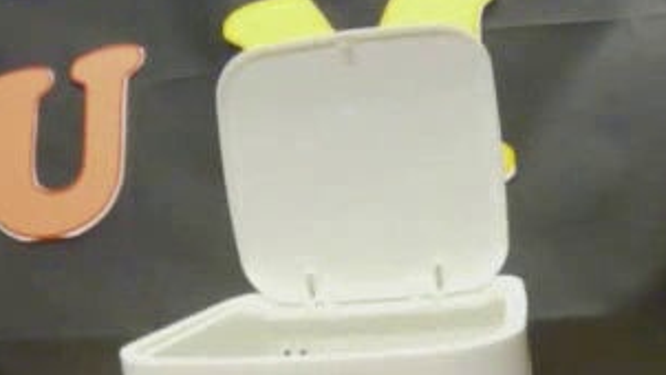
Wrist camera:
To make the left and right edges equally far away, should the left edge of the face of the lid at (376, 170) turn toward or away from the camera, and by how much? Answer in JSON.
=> {"turn": "toward", "degrees": 16}
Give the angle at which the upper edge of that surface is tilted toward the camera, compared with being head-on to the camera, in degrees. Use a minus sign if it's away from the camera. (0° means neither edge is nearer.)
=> 2
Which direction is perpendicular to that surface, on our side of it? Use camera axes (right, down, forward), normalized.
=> x=-0.33, y=0.07, z=-0.94
